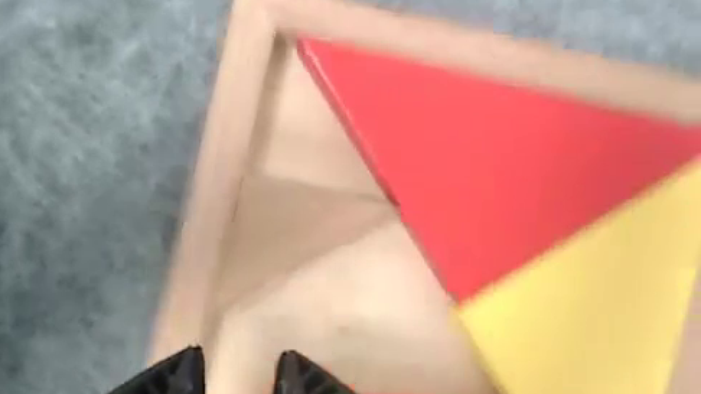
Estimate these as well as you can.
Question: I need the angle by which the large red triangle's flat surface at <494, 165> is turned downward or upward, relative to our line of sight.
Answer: up by 8 degrees

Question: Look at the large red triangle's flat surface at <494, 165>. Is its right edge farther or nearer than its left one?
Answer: farther

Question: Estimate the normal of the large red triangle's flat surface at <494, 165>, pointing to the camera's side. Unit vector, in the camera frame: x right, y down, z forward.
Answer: (0.20, -0.09, -0.98)

